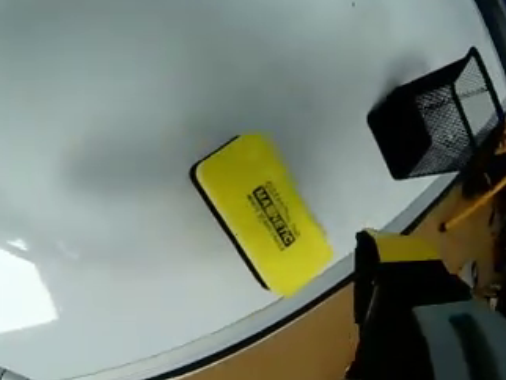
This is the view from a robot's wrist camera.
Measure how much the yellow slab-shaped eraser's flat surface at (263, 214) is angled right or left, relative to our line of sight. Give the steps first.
Normal (right, down, forward): x=0.37, y=0.01, z=-0.93
Result: right by 24°
